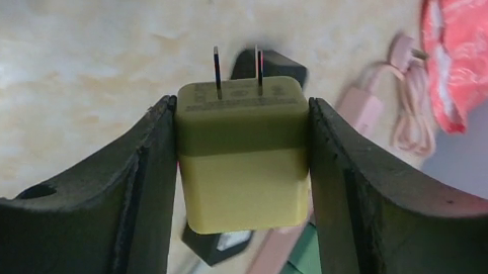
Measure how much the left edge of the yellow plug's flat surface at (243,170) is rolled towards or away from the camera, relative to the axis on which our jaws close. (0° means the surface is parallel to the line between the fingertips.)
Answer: towards by 4 deg
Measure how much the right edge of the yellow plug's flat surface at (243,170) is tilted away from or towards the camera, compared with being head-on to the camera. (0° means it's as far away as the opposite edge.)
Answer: away by 5 deg
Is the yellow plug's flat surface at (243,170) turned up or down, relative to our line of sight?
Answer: down
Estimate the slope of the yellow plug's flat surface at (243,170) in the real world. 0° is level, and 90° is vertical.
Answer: 41 deg
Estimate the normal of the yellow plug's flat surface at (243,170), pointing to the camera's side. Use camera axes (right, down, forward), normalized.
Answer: [0.06, 0.55, -0.84]
